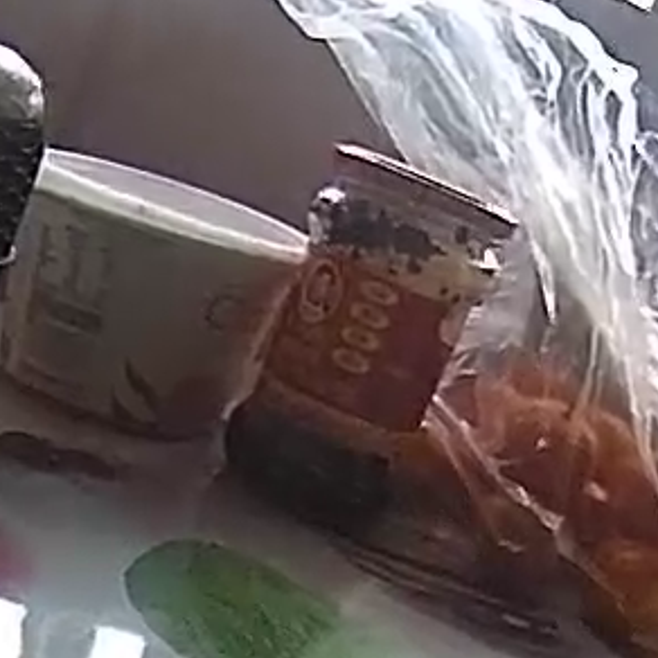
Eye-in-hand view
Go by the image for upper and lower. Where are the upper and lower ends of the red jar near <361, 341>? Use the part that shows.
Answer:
<422, 169> and <297, 516>
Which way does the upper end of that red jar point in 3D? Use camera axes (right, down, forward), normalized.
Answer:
[0.33, -0.93, -0.18]
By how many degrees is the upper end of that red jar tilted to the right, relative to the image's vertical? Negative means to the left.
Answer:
20
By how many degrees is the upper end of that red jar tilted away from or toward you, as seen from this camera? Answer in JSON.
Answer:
{"direction": "toward", "degrees": 10}
